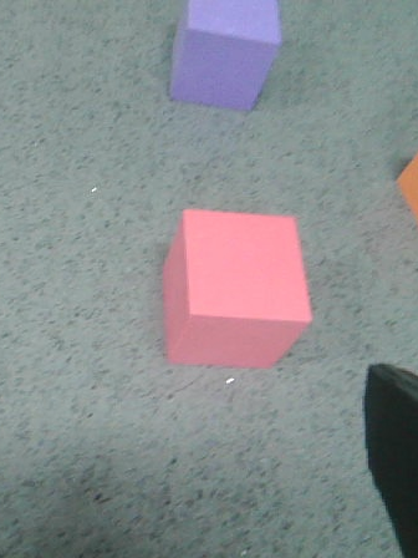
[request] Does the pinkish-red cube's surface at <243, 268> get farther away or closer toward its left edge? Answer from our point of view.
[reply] closer
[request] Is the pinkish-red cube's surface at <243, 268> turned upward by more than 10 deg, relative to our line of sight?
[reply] yes
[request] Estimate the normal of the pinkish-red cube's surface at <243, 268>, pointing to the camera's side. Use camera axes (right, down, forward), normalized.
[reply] x=0.23, y=-0.48, z=-0.84
